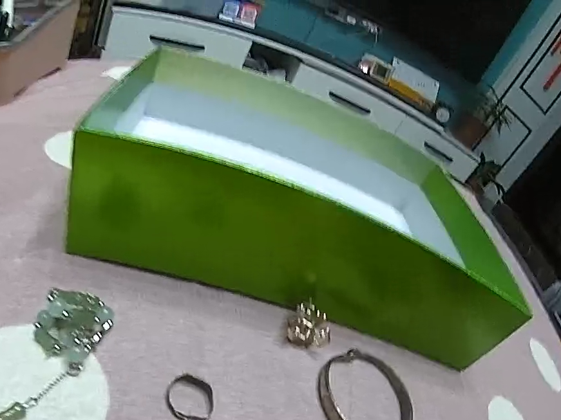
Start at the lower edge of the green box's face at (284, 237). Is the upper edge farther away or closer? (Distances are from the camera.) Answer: closer
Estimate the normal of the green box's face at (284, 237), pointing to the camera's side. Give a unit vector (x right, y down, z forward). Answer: (0.05, 0.56, -0.83)
